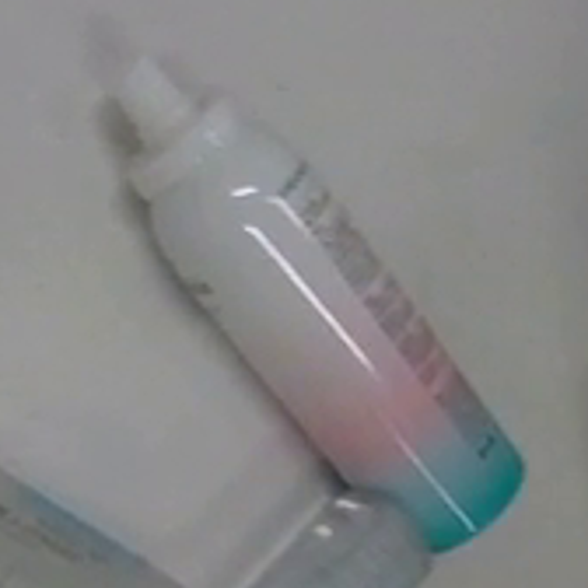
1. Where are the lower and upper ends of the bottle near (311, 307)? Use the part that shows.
(487, 526) and (124, 74)
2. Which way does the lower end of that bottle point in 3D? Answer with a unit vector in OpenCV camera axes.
x=0.63, y=0.75, z=0.21
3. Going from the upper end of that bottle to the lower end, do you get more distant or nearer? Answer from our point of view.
more distant
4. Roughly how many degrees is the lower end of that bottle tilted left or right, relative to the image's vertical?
right by 39°
